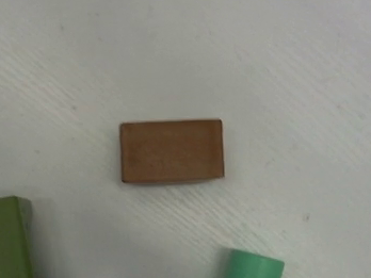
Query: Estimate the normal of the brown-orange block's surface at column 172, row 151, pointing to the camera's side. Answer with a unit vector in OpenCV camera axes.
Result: [0.08, -0.14, -0.99]
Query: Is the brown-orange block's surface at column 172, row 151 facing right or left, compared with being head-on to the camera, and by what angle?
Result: Right by 3 degrees
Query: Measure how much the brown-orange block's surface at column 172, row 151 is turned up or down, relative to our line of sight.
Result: Up by 7 degrees
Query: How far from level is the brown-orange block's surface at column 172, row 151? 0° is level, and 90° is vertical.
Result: 4 degrees
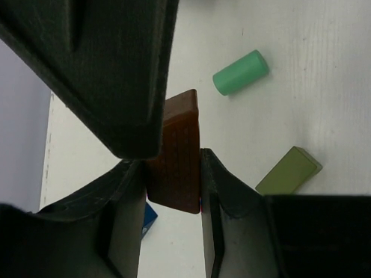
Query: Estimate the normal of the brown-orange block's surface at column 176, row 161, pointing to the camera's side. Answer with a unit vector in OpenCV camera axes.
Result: [0.02, 0.42, -0.91]
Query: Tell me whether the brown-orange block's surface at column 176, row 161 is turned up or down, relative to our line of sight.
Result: Down
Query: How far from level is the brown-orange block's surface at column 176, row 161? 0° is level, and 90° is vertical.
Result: 47 degrees
